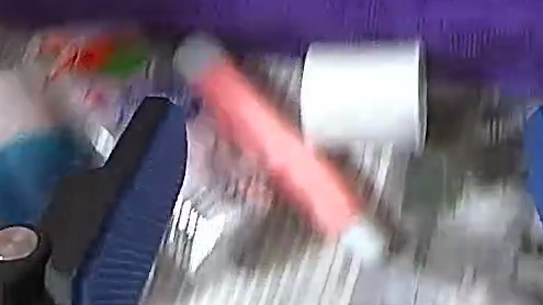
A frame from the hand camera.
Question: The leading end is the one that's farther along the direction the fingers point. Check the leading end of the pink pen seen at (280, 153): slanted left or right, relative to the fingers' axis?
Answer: Left.

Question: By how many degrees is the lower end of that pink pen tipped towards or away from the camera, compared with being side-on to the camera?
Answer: Towards the camera by 19°.

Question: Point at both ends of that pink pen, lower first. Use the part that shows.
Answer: (382, 259) and (183, 42)

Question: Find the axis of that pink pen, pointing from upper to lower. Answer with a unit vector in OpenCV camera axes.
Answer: (0.63, 0.71, -0.31)

